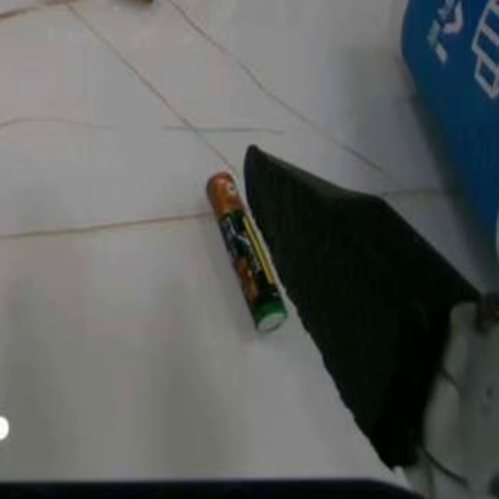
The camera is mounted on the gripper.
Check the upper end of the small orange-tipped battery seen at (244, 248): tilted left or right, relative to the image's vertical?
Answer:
left
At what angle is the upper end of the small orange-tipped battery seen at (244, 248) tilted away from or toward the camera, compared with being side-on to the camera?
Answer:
28° away
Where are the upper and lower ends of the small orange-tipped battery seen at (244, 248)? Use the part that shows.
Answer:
(215, 174) and (273, 328)
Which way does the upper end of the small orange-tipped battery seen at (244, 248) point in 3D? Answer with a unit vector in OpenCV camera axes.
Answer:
(-0.37, -0.81, 0.46)
